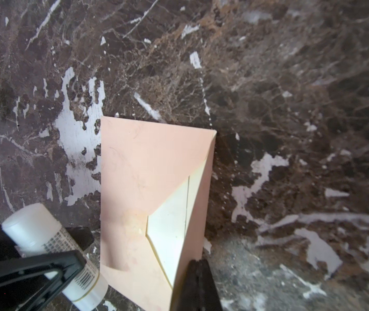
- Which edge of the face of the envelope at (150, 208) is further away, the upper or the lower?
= Lower.
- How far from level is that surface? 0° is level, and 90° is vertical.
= 1 degree.
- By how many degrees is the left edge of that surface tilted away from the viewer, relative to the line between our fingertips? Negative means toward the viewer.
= 27
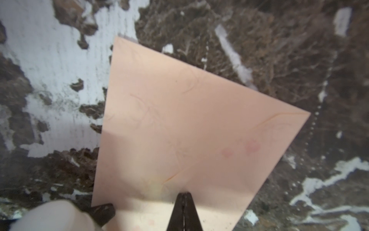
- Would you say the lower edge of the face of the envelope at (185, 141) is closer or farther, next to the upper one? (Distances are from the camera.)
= Farther.
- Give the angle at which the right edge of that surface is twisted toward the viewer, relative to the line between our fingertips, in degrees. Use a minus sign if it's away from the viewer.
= 5
